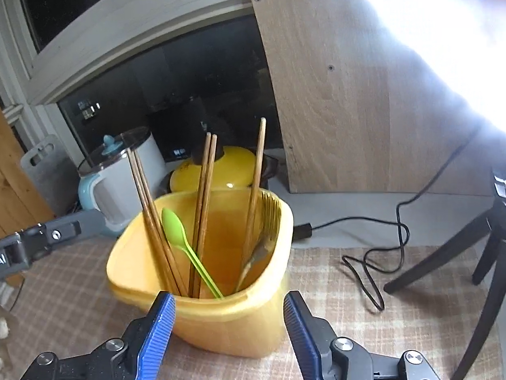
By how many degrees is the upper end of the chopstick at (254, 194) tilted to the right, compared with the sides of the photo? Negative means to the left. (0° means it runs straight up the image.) 8
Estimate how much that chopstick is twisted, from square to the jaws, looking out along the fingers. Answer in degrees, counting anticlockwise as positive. -6
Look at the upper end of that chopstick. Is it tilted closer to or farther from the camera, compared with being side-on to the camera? Closer
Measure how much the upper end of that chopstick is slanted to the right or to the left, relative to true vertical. Right by 23°
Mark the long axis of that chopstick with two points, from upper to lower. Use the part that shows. (264, 117) and (243, 271)
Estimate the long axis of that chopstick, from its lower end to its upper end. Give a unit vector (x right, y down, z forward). x=0.13, y=-0.96, z=-0.24
